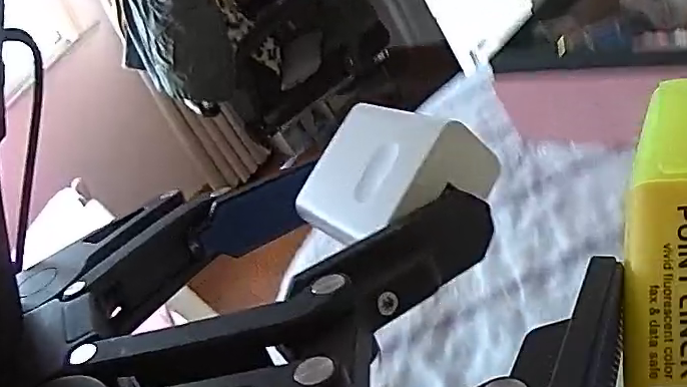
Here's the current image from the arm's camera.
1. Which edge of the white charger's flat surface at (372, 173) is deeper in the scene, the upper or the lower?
Upper.
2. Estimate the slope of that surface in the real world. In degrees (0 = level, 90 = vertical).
17 deg.
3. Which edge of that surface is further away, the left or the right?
Left.
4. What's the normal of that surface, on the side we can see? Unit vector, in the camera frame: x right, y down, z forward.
[-0.73, -0.47, -0.50]
